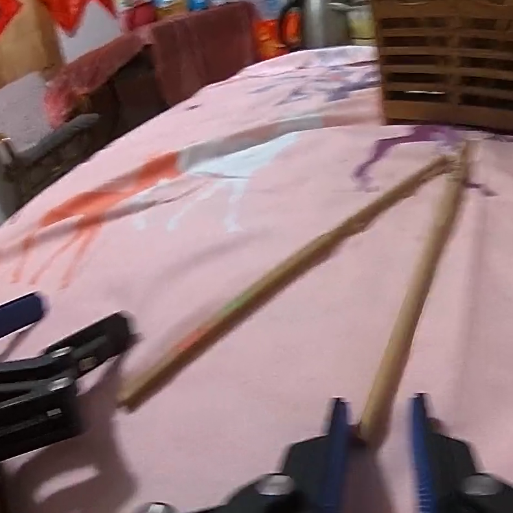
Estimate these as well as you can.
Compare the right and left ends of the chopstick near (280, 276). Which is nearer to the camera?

the left end

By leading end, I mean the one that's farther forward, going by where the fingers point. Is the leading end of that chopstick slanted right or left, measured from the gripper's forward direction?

right

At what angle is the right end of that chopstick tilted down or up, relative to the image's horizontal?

37 degrees up

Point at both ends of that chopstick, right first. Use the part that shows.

(450, 158) and (120, 407)

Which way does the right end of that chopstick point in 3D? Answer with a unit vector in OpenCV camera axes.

(0.77, -0.53, 0.36)

